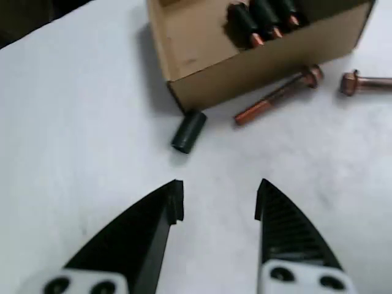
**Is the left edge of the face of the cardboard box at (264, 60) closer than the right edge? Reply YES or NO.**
YES

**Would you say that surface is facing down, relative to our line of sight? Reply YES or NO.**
YES

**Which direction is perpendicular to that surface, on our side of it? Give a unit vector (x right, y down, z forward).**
(0.22, 0.86, -0.46)

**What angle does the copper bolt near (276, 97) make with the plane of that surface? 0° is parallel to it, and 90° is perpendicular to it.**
12 degrees.

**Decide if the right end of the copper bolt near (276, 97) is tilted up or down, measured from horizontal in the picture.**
Up.

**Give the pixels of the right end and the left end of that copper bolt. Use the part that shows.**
(320, 69) and (236, 123)

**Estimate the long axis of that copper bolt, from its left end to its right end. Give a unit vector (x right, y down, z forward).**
(0.83, -0.54, -0.13)

